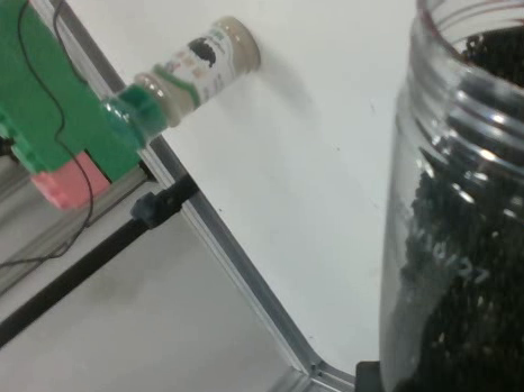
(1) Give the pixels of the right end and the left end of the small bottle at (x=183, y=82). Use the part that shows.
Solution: (x=249, y=32) and (x=117, y=133)
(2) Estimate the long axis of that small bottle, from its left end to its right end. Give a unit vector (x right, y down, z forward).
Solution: [0.68, -0.63, 0.37]
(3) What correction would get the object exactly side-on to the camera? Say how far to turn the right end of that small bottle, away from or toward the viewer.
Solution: Turn it 23 deg toward the viewer.
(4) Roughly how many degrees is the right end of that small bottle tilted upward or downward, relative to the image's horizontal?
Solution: 38 deg up.
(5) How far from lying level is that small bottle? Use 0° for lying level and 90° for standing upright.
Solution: 89 deg.
